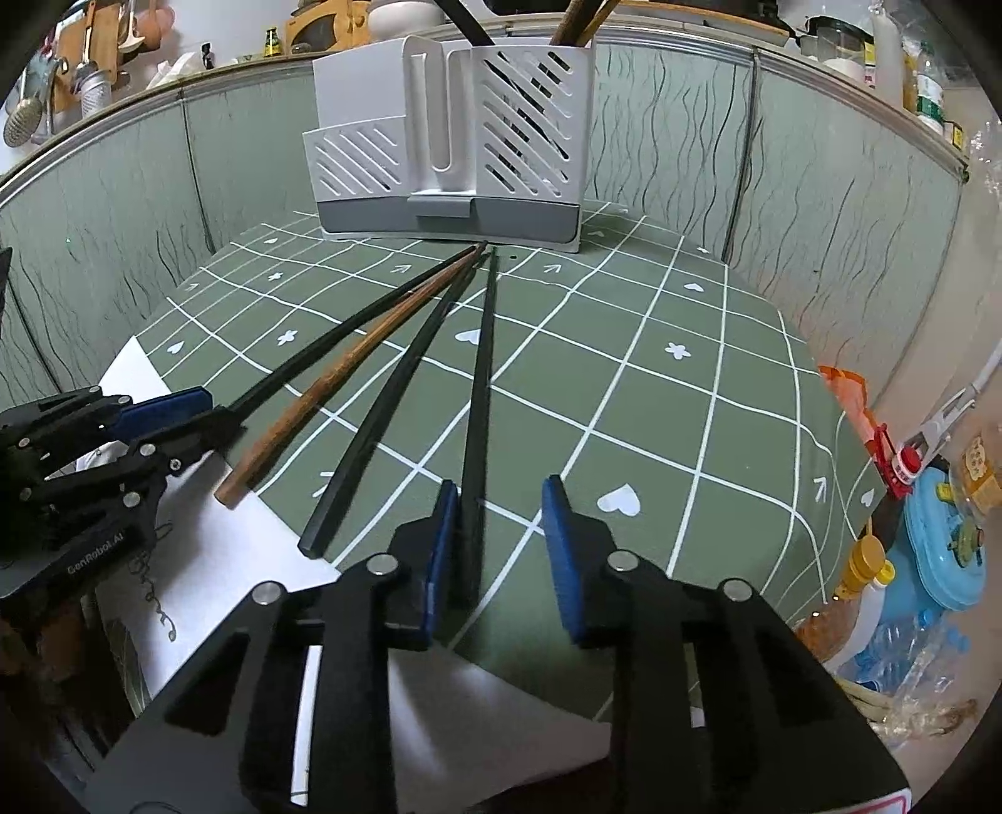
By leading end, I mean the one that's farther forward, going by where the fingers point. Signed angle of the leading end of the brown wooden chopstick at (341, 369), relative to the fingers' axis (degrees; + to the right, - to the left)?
27
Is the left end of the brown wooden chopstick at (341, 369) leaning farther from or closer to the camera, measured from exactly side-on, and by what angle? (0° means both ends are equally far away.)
closer to the camera by 37 degrees
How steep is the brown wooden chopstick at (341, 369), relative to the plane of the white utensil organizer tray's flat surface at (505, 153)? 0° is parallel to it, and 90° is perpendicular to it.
80 degrees
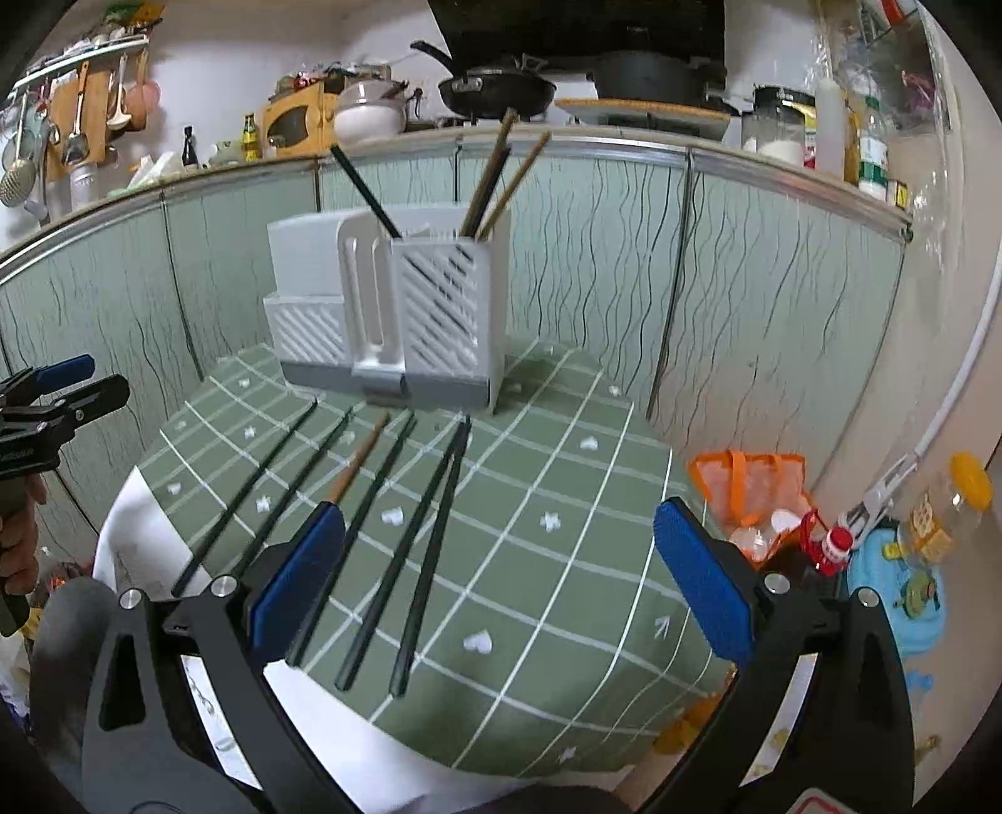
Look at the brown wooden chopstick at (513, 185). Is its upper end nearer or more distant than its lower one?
nearer
